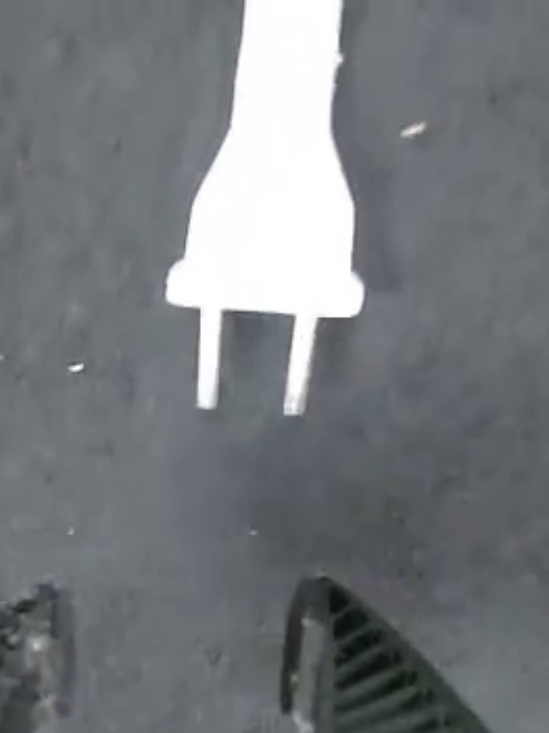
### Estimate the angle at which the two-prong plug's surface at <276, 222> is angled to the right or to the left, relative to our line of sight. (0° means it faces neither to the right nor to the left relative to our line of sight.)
Right by 9 degrees

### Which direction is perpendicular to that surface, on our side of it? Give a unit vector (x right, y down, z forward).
(0.15, 0.17, -0.97)

